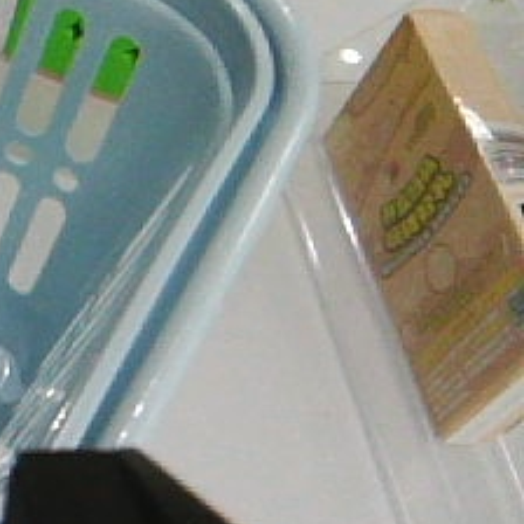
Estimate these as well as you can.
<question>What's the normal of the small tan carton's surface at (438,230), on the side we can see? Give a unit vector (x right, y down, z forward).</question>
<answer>[-0.89, -0.03, -0.46]</answer>
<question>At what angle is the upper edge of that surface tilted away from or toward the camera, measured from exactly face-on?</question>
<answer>away by 4°</answer>
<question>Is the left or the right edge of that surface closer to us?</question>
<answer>right</answer>
